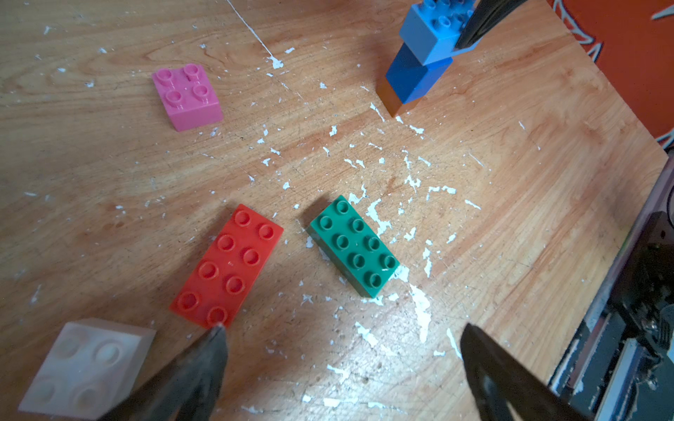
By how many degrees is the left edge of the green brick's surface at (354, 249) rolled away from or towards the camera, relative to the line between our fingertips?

15 degrees towards

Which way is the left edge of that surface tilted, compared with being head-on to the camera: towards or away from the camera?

towards

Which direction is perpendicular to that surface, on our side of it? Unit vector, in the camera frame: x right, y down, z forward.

x=0.25, y=-0.27, z=-0.93

